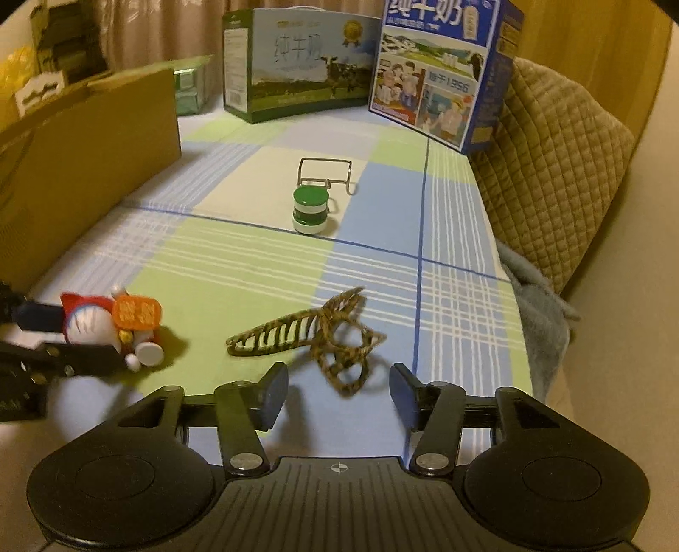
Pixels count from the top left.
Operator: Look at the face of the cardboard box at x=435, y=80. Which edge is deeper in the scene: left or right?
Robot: left
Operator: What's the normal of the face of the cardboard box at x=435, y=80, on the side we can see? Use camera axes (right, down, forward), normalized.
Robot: [-0.76, 0.41, -0.51]
